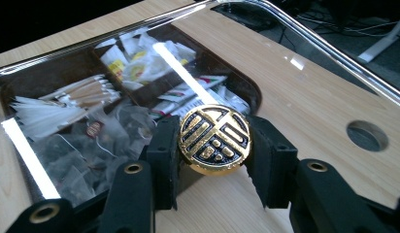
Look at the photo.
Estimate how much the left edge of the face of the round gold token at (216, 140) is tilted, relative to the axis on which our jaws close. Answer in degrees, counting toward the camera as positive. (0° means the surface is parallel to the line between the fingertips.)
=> -3
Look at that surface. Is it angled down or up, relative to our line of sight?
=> up
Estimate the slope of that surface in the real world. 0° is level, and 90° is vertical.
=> 7°
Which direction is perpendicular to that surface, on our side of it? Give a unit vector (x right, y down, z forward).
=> [-0.02, -0.51, -0.86]
